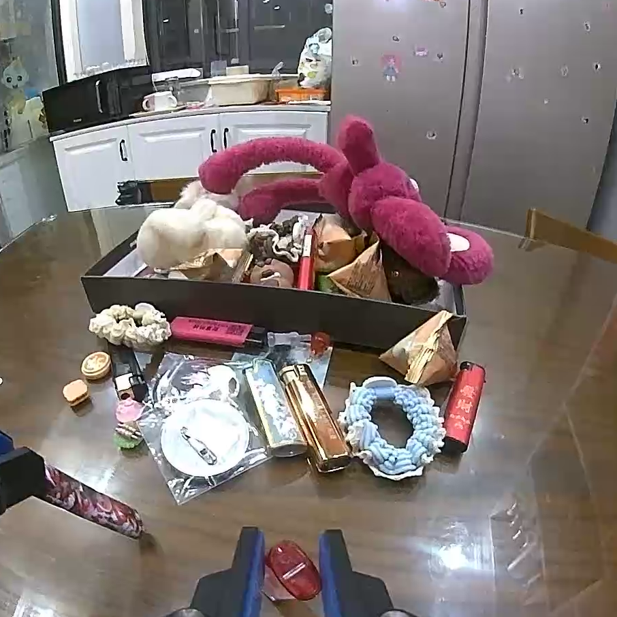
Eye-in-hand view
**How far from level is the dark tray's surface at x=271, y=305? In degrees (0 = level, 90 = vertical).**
88°.

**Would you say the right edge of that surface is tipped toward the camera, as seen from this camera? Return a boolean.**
True

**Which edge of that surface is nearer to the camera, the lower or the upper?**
Upper.

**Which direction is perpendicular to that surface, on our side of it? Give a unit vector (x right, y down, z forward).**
[-0.21, 0.51, -0.83]

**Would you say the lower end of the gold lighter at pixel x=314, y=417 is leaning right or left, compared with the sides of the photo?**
Right.

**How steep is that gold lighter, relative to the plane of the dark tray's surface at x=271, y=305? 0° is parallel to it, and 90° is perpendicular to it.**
61°.

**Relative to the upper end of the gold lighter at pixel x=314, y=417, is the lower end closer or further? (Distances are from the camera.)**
Closer.

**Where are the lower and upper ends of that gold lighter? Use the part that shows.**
x=335, y=471 and x=292, y=364

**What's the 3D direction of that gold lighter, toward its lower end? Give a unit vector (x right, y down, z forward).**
[0.29, 0.55, -0.79]

